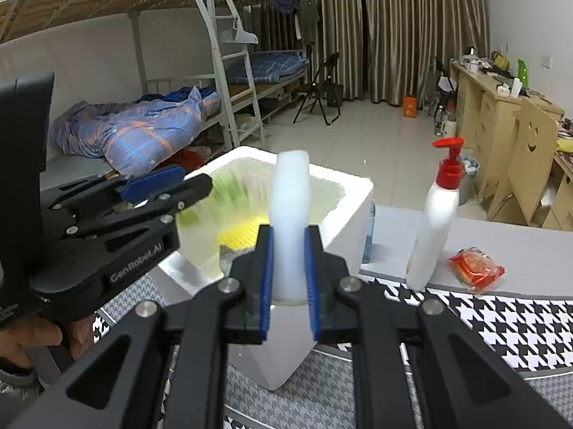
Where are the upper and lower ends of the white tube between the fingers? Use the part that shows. <290, 150> and <287, 304>
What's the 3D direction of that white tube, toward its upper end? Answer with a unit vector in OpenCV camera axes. x=0.02, y=-0.86, z=0.51
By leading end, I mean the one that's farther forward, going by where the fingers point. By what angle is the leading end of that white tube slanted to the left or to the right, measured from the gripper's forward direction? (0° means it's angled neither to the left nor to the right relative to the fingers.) 1° right
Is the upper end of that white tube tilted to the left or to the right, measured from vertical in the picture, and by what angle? 1° right
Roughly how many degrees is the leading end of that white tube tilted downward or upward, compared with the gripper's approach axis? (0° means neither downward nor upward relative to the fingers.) 33° up
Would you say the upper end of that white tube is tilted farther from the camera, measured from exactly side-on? yes
